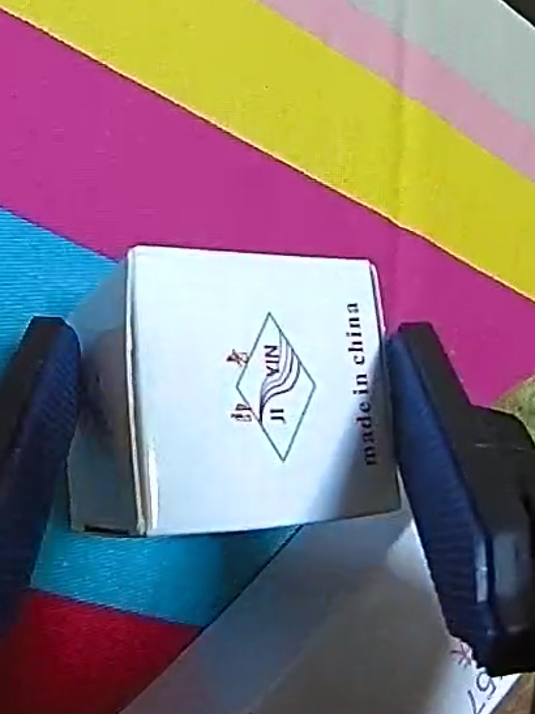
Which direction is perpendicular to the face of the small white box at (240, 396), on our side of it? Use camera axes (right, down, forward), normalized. [0.43, -0.17, -0.89]
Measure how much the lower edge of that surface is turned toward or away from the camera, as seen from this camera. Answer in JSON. {"direction": "toward", "degrees": 8}
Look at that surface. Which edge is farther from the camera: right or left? right
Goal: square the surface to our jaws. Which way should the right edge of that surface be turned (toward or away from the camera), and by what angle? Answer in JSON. {"turn": "toward", "degrees": 22}
